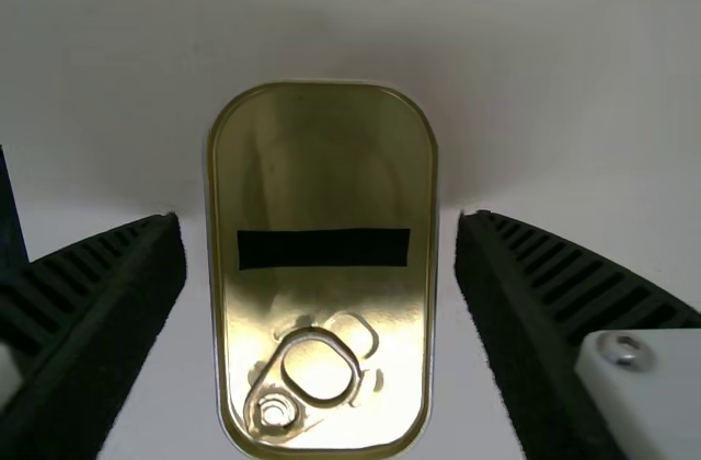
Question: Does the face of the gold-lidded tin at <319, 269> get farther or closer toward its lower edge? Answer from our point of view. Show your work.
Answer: Normal (right, down, forward): x=0.01, y=0.23, z=-0.97
Result: farther

